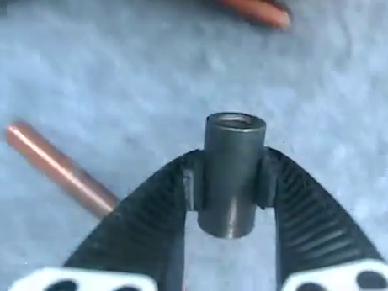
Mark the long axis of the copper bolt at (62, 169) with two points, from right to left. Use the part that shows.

(111, 210) and (10, 125)

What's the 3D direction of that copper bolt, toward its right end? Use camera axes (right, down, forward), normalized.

(0.76, 0.65, -0.02)

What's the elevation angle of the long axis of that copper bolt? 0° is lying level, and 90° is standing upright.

6°

